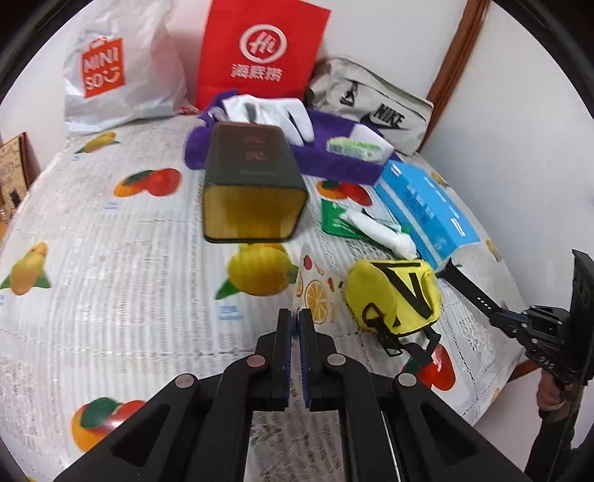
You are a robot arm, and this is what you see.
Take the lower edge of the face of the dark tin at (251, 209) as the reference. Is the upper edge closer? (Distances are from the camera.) yes
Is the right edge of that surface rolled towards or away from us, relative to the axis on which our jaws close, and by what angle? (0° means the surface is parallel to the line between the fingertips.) away by 12 degrees
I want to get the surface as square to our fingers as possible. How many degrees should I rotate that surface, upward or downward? turn it up by 42 degrees
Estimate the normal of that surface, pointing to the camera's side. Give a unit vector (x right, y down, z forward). (0.21, 0.78, -0.59)
